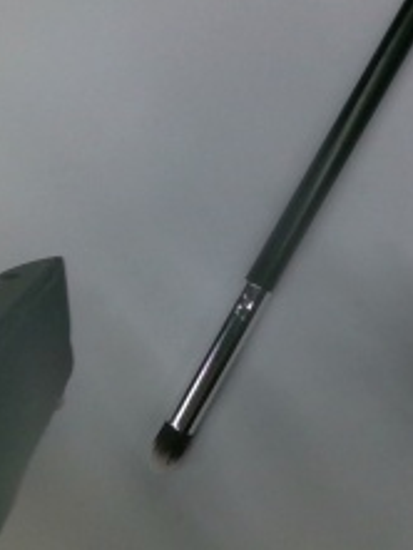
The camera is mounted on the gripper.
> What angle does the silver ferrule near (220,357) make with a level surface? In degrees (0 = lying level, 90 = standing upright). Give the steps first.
Ends: upper (258,286); lower (180,431)
Axis, lower to upper (right, down, forward): x=0.46, y=-0.88, z=-0.11
Up: x=-0.18, y=0.02, z=-0.98
Result: 0 degrees
